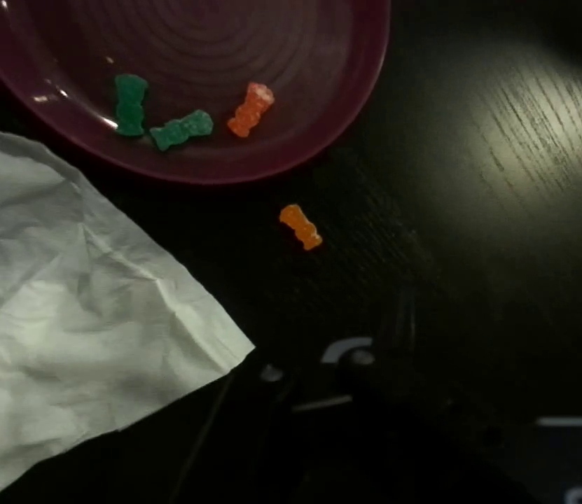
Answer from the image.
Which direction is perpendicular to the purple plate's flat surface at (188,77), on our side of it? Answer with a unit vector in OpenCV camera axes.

(0.05, 0.24, -0.97)

